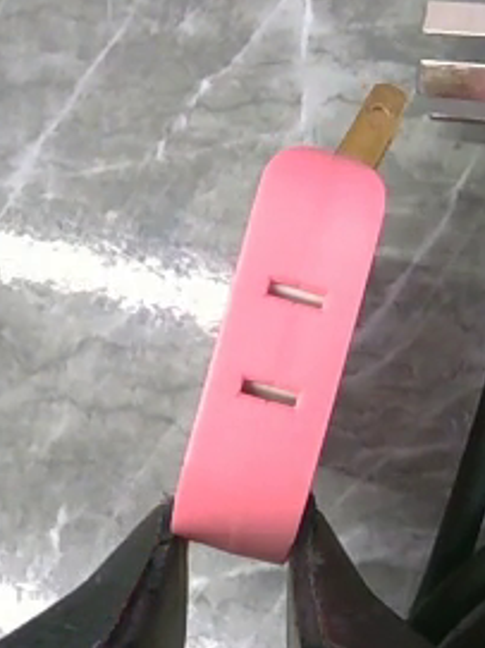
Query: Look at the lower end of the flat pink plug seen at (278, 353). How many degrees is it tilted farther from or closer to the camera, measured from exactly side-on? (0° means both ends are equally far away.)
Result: 0°
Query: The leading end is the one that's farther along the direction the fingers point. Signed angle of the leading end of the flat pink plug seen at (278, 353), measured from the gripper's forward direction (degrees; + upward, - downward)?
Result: 44
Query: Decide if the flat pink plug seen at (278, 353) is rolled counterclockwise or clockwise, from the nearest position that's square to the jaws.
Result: Clockwise
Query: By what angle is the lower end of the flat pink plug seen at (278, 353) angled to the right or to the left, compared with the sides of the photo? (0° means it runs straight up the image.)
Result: To the left by 16°
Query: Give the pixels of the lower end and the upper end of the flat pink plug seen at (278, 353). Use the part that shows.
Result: (221, 550) and (337, 152)
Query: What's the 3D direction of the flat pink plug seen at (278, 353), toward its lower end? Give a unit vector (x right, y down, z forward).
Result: (-0.28, 0.96, -0.01)
